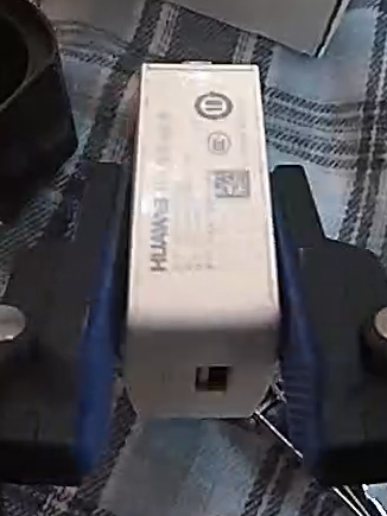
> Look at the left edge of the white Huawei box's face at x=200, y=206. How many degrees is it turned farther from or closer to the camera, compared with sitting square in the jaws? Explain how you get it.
Normal (right, down, forward): (-0.01, -0.50, -0.87)
Line between the fingertips: (1.00, 0.00, 0.01)
Result: 1 deg farther
